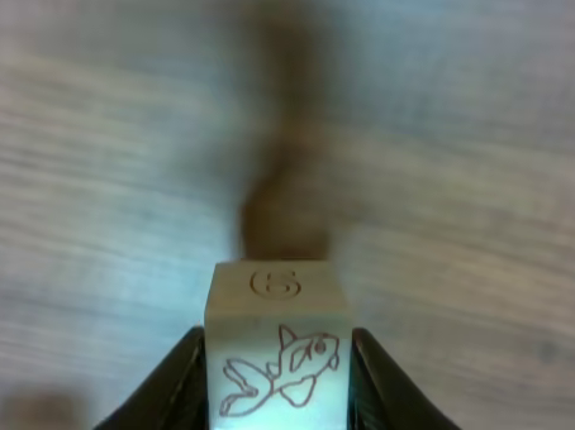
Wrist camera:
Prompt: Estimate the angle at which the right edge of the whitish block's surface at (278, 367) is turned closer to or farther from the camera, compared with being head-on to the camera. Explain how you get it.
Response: Normal (right, down, forward): (0.09, 0.09, -0.99)
Result: Farther by 4 deg

